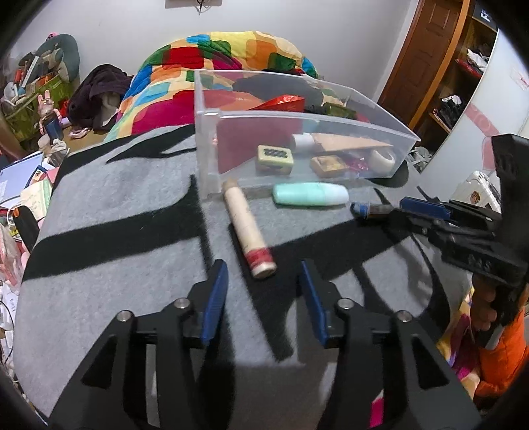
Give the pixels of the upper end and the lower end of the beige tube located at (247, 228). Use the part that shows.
(227, 179) and (267, 276)
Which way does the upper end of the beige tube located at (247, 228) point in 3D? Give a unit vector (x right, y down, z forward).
(-0.37, -0.74, 0.56)
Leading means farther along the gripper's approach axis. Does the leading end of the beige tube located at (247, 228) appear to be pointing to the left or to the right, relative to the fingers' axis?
left
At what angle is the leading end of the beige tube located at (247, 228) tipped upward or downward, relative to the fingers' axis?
up by 37 deg
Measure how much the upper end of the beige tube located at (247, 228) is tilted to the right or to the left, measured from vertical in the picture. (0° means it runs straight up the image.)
left by 23 deg
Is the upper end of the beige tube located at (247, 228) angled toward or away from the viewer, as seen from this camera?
away
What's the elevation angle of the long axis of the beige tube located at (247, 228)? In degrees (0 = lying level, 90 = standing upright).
1 deg
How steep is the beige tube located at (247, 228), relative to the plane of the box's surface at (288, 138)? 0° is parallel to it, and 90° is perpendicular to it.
85 deg
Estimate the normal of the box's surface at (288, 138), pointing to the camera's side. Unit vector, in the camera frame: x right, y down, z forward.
(0.30, 0.79, -0.54)
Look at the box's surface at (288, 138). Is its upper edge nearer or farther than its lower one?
nearer
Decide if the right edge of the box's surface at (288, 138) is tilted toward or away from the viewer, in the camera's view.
away
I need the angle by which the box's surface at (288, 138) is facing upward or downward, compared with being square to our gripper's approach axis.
down by 40 deg
